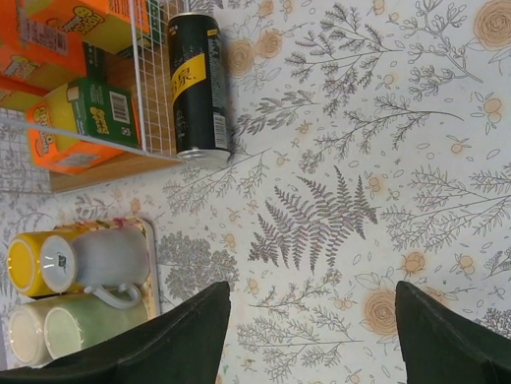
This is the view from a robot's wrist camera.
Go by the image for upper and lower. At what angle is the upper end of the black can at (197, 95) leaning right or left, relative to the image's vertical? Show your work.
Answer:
Ends: upper (192, 12); lower (202, 168)
Result: Left by 3°.
